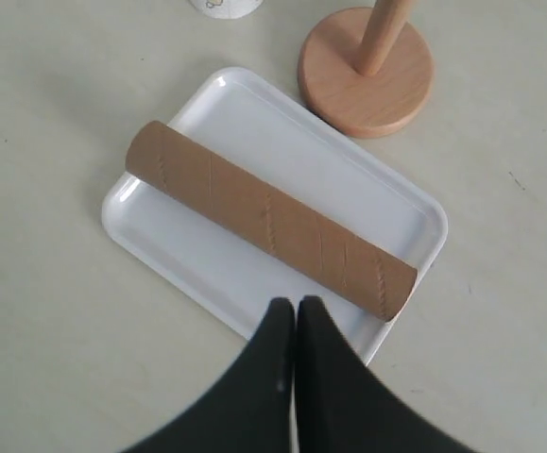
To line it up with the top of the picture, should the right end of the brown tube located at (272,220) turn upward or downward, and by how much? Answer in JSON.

{"turn": "up", "degrees": 30}

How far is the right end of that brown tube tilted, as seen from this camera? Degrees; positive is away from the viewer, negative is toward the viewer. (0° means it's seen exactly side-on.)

-4

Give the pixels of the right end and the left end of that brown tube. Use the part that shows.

(407,298) and (133,139)

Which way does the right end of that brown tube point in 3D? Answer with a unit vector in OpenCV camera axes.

[0.86, 0.50, -0.06]

